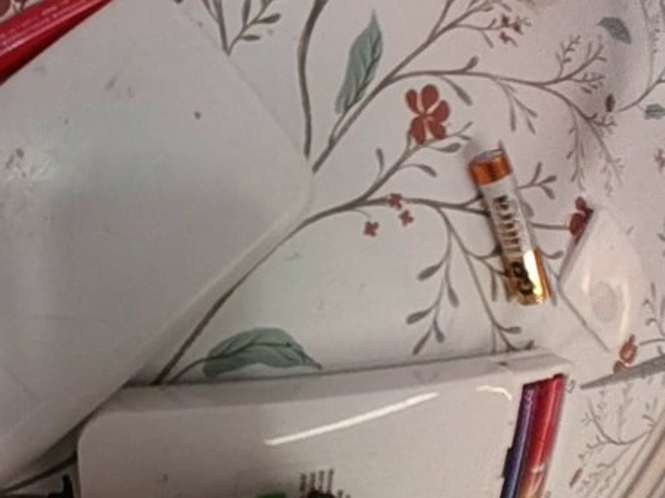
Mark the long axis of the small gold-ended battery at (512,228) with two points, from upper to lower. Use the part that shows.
(486,152) and (533,306)
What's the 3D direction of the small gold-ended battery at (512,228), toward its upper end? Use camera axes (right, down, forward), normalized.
x=-0.40, y=-0.87, z=-0.29
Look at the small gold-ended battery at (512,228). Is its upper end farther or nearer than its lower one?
nearer
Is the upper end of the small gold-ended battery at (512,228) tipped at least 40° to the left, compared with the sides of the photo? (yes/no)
no
